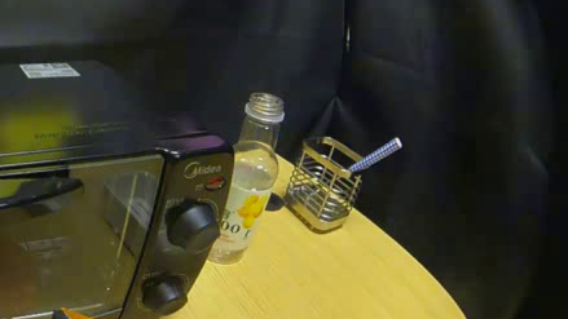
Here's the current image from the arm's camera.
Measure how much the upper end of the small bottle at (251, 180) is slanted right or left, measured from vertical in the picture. right by 14°
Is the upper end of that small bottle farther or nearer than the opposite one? nearer
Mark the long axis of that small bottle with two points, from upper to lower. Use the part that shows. (266, 93) and (224, 265)
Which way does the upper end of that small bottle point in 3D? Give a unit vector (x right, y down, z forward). [0.21, -0.95, -0.21]
